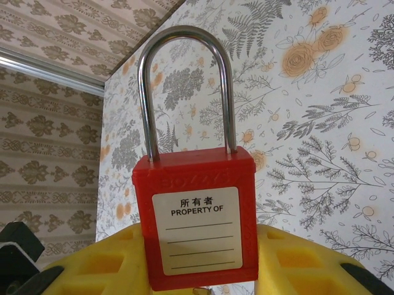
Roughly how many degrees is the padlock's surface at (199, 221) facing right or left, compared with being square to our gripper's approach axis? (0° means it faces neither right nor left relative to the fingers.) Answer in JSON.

{"direction": "right", "degrees": 1}

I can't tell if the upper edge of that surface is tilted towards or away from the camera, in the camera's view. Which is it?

Towards

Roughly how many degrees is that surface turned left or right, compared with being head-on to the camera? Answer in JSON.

{"direction": "right", "degrees": 1}

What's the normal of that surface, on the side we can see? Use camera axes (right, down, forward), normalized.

x=0.01, y=0.27, z=-0.96

